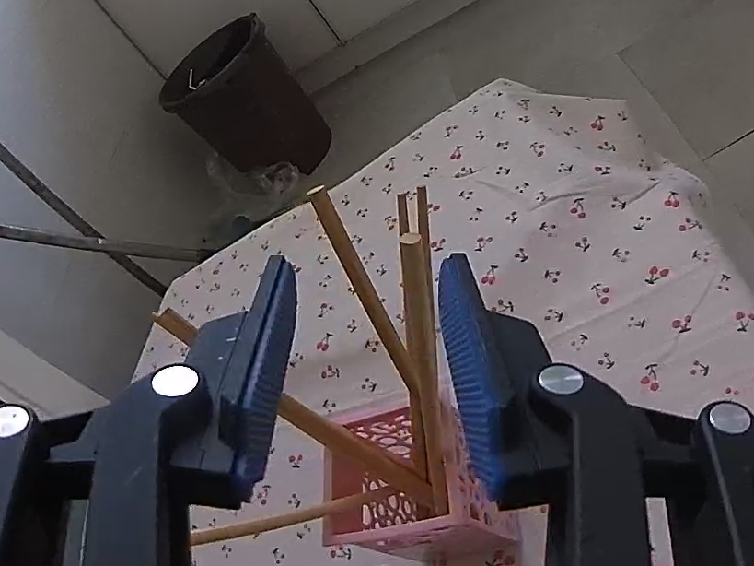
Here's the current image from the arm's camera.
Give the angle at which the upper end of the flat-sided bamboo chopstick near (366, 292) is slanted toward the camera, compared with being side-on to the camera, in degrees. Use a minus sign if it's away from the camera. 25
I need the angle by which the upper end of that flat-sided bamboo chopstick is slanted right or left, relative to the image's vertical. Left by 27°
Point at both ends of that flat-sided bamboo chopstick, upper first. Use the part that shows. (314, 188) and (419, 394)
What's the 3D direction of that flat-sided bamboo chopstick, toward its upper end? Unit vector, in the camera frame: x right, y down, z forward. x=-0.41, y=-0.82, z=-0.40
